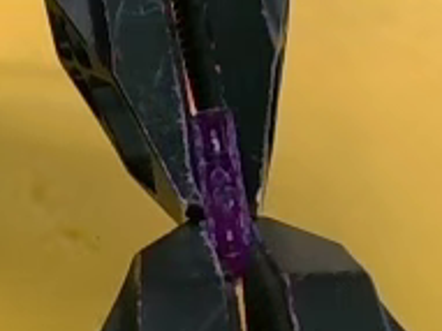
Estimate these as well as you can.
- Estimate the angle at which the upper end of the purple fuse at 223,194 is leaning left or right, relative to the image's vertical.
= 10° left
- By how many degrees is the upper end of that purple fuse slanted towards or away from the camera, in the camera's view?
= 45° away
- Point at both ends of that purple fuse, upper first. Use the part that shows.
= 208,110 and 239,278
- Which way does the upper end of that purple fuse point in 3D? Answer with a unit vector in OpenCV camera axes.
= [-0.12, -0.68, 0.73]
